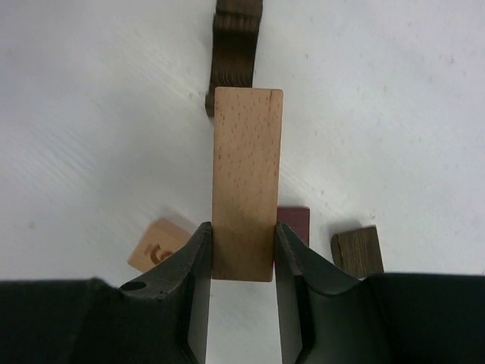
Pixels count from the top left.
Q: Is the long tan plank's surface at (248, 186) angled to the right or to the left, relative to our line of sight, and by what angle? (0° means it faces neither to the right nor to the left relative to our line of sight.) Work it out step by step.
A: Normal (right, down, forward): (0.05, 0.16, -0.99)
Result: To the right by 4°.
